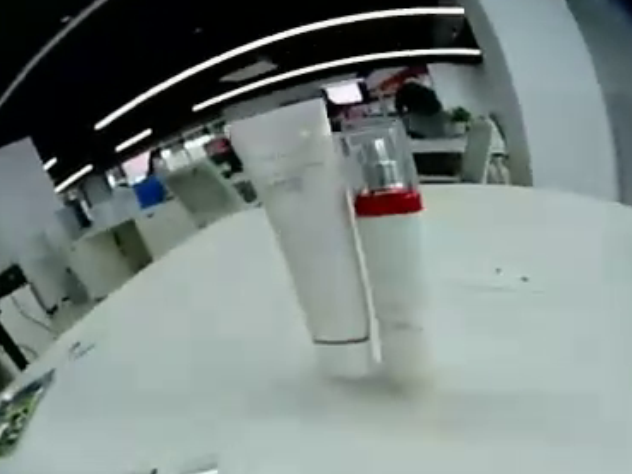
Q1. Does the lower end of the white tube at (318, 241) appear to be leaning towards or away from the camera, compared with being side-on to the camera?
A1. Away from the camera.

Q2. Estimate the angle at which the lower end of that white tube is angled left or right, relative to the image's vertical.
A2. 16° right.

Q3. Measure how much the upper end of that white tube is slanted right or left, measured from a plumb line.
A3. 0°.

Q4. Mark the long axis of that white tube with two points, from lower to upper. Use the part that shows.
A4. (349, 378) and (273, 109)

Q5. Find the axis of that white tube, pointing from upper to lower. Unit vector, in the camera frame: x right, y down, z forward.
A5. (0.24, 0.94, 0.23)

